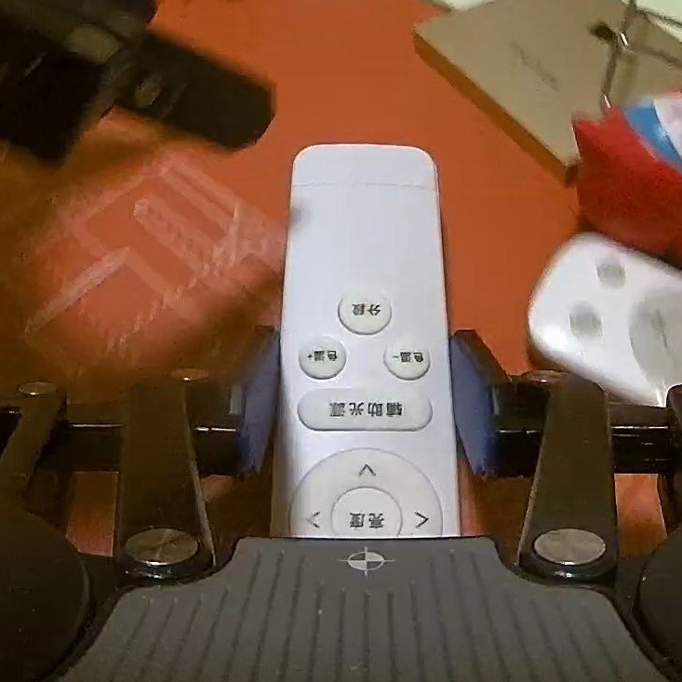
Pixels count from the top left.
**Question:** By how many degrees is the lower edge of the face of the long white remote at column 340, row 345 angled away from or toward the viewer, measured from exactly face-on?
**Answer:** 27 deg toward the viewer.

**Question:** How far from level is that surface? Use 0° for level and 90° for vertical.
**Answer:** 3 deg.

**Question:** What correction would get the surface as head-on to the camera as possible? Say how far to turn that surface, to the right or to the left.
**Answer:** Turn it 3 deg to the right.

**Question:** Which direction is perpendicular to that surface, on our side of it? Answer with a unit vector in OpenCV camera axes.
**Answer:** [-0.04, -0.46, -0.89]

